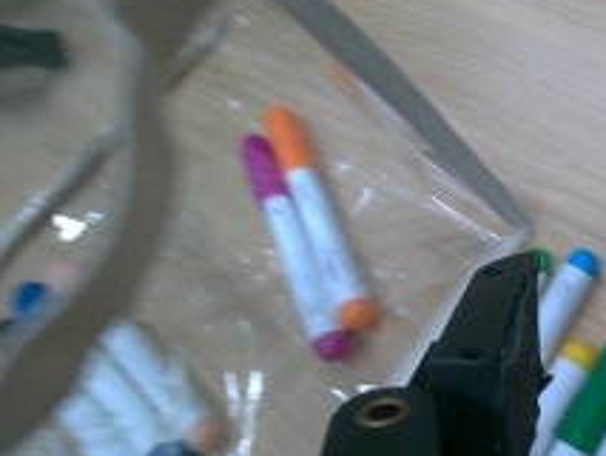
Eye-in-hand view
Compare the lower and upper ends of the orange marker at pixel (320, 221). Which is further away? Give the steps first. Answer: Ends: upper (275, 106); lower (362, 329)
Axis, lower to upper (right, down, forward): (-0.25, -0.77, 0.59)
Result: upper
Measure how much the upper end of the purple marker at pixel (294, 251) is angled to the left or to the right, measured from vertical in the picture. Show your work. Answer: Ends: upper (250, 135); lower (336, 360)
Result: left by 21°
